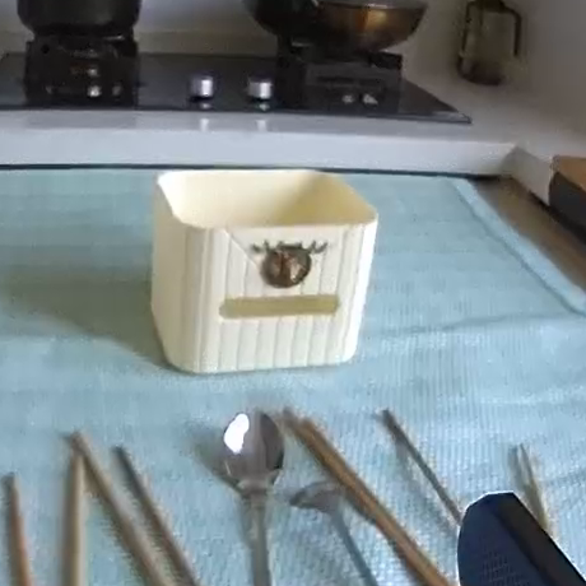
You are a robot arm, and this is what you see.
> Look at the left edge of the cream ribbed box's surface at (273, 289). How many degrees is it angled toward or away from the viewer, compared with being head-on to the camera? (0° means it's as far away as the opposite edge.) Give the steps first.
Normal (right, down, forward): (0.30, 0.48, -0.82)
Result: Toward by 19 degrees.
